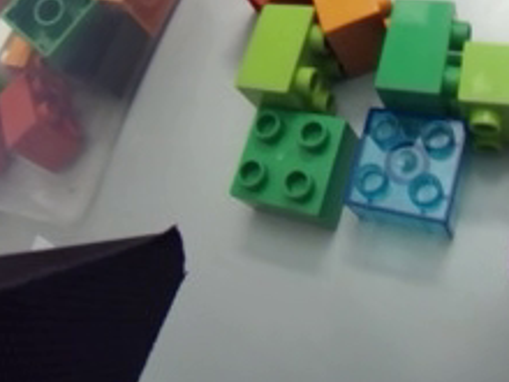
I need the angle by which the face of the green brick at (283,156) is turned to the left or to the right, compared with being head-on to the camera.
24 degrees left
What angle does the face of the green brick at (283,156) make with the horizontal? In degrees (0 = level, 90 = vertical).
0 degrees
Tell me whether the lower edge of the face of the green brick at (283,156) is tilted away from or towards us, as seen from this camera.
Towards
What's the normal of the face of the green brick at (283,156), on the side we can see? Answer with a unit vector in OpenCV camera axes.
[-0.43, -0.27, -0.86]
